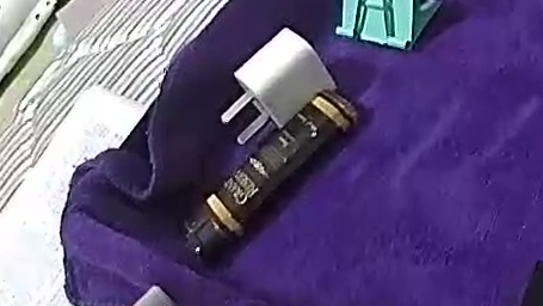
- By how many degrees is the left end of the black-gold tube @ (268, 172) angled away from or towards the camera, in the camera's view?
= Towards by 4 deg.
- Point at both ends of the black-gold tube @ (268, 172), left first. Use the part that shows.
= (192, 250) and (346, 96)
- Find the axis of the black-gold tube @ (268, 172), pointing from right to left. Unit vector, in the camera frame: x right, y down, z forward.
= (-0.73, 0.68, -0.09)
